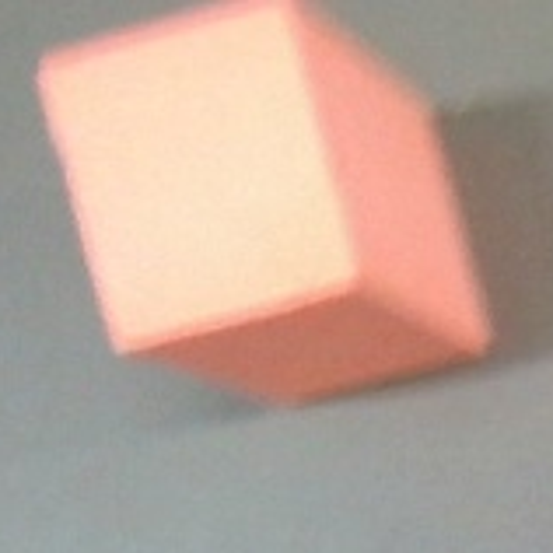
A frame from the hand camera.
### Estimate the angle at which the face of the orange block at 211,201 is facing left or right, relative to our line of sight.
left by 33°

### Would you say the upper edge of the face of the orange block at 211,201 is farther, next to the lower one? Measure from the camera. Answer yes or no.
yes

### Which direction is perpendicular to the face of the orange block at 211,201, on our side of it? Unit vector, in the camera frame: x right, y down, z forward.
x=-0.51, y=-0.17, z=-0.84

